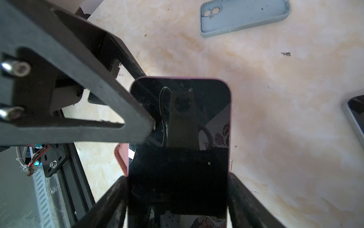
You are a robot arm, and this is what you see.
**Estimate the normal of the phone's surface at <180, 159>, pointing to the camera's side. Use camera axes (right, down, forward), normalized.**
(0.00, 0.01, -1.00)

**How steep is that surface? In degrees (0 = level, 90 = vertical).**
22°

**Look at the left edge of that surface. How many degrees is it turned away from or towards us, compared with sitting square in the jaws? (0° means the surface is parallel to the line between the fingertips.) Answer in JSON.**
{"direction": "away", "degrees": 3}

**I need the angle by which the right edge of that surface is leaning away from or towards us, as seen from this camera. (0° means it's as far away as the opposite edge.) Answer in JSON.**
{"direction": "towards", "degrees": 1}

